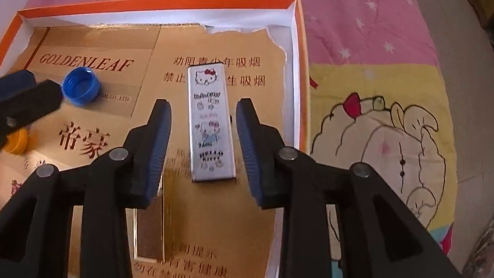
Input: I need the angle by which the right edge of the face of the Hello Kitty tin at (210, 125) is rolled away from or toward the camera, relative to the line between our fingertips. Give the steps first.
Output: Normal (right, down, forward): x=-0.03, y=-0.27, z=-0.96
Line between the fingertips: x=0.99, y=-0.03, z=0.16
Result: 10 degrees toward the camera
